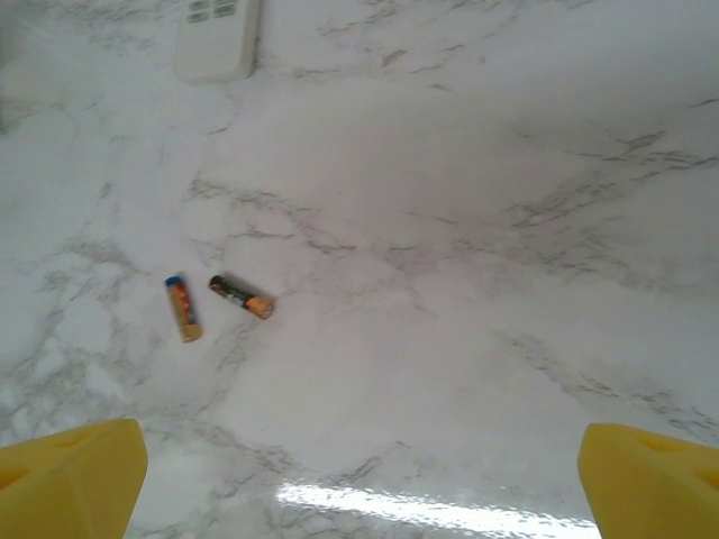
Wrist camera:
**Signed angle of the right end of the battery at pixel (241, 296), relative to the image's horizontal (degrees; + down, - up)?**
27

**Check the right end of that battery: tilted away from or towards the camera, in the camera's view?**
towards the camera

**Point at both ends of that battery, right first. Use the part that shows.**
(272, 312) and (209, 280)

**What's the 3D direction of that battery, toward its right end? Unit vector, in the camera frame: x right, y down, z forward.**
[0.86, 0.38, -0.35]

